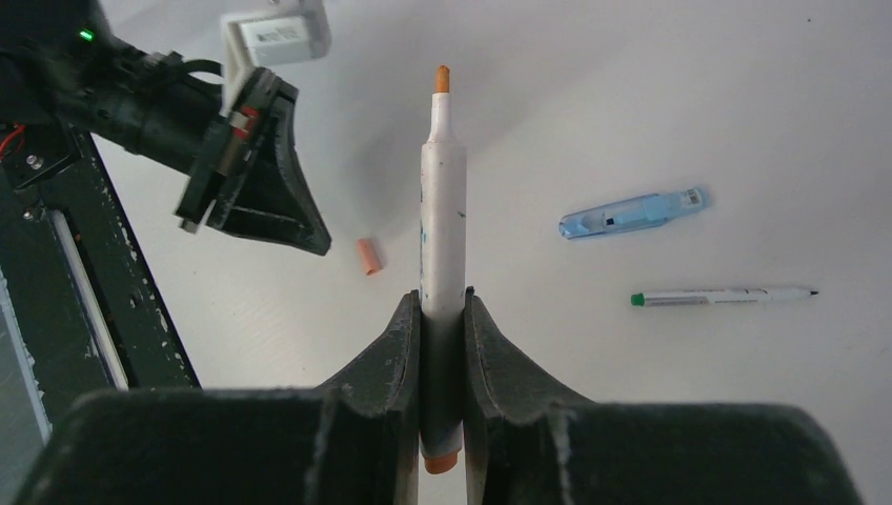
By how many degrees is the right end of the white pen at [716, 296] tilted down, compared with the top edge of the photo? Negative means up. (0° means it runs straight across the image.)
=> -2
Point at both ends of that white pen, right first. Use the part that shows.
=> [818, 293] and [631, 299]
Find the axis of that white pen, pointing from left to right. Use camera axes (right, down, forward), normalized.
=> (0.99, -0.04, -0.11)
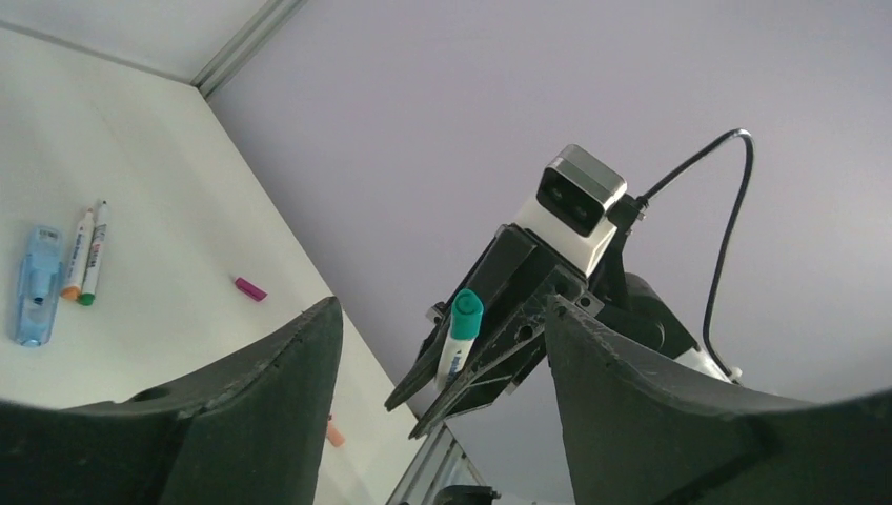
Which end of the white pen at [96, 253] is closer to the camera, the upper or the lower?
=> The lower end.
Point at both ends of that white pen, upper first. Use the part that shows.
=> [105, 201] and [86, 305]
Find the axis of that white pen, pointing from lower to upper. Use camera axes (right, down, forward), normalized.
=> (-0.34, -0.72, 0.61)
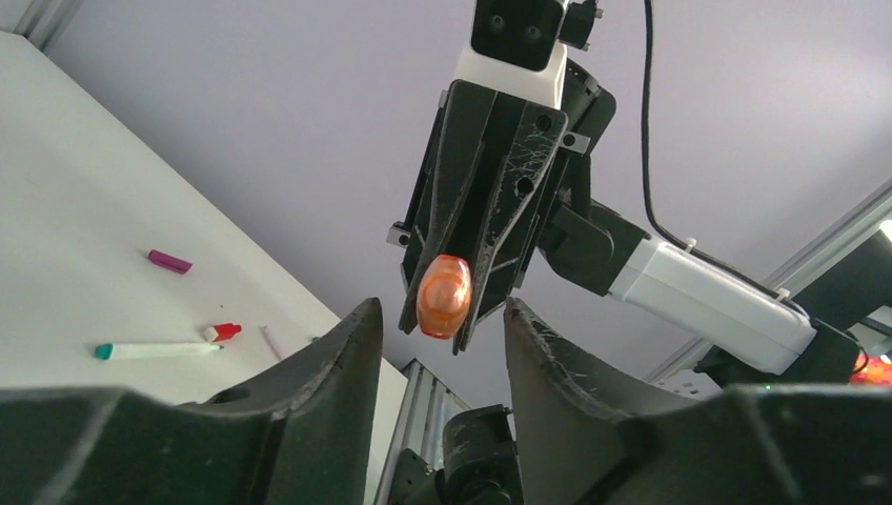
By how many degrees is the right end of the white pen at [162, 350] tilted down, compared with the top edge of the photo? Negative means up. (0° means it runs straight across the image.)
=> -2
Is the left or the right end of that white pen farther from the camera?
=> The right end.
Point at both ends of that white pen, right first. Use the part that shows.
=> [222, 348] and [94, 352]
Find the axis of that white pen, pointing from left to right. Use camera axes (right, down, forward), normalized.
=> (0.41, 0.16, 0.90)
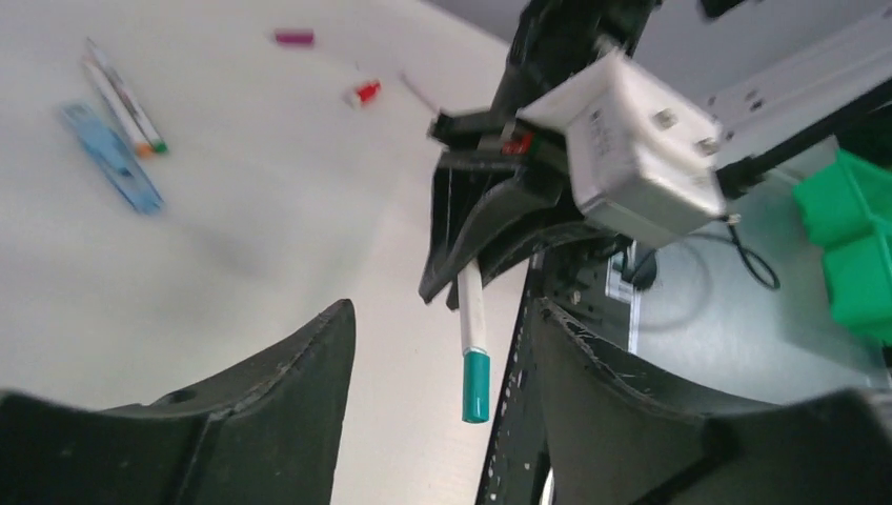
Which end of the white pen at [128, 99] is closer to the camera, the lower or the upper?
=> The lower end.
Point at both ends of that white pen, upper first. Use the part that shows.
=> [88, 39] and [163, 152]
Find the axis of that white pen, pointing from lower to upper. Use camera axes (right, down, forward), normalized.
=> (-0.60, -0.77, 0.19)
